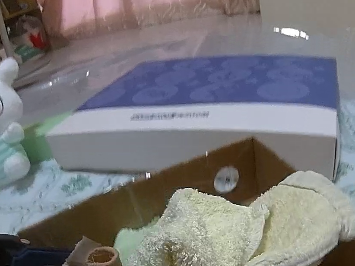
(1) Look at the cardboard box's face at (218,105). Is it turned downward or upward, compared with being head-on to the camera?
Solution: upward
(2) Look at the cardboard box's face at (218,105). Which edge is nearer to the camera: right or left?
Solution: the right edge
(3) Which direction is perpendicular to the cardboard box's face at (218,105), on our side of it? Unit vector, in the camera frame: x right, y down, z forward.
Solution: x=-0.22, y=-0.87, z=-0.45
